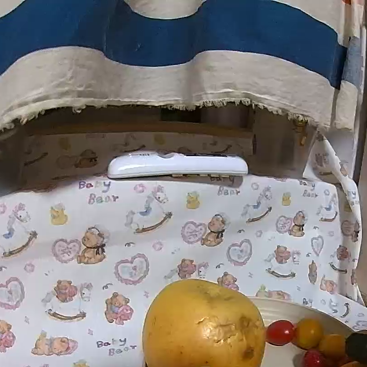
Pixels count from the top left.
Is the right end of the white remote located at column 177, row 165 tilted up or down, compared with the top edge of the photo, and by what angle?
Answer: Down by 1 deg.
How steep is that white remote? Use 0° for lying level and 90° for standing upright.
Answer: 1 deg.
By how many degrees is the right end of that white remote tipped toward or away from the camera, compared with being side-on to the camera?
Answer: Away by 11 deg.
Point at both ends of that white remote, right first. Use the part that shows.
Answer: column 248, row 168 and column 107, row 167
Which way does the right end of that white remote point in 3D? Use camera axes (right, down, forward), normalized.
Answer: [0.98, 0.02, 0.21]
